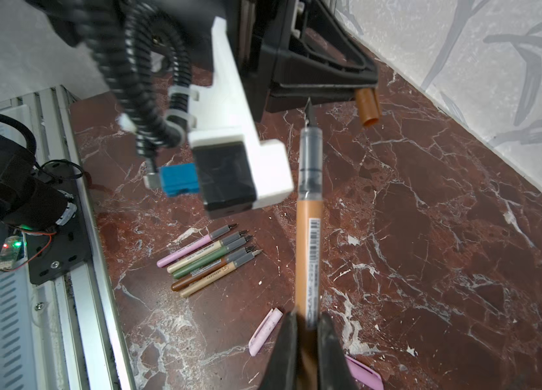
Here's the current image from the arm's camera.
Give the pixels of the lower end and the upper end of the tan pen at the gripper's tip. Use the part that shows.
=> (305, 389) and (311, 99)
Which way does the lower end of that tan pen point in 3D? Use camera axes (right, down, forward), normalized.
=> [-0.04, 0.99, -0.11]
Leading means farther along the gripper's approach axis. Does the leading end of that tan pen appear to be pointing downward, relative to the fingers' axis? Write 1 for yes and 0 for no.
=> 0
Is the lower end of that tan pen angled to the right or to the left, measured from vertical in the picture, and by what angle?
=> Left by 1 deg.
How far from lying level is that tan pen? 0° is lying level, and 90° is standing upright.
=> 22 deg.
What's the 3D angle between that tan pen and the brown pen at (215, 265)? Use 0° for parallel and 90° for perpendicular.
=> 63 deg.
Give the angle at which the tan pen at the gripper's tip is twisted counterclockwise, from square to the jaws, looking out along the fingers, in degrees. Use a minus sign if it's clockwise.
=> -2
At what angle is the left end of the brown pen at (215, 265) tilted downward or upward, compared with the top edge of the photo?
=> Down by 28 deg.
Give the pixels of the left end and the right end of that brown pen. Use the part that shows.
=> (171, 288) and (253, 245)
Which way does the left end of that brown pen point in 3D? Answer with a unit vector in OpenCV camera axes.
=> [-0.91, 0.40, -0.13]
